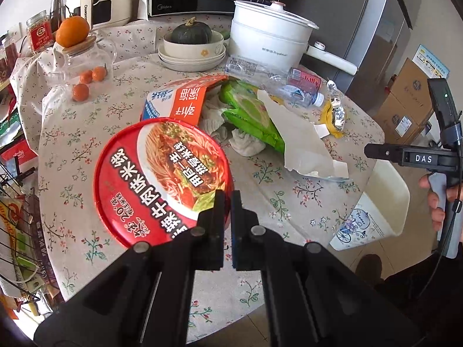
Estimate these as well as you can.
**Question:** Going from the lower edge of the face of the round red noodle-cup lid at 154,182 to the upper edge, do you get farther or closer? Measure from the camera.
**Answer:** Farther.

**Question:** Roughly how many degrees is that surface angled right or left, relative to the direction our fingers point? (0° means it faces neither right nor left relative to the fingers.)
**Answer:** 3 degrees left.

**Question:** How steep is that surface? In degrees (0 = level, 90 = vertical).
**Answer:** 19 degrees.

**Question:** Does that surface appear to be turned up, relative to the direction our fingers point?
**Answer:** Yes.

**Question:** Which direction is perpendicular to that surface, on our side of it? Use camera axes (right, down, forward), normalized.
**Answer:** [0.00, -0.26, -0.97]

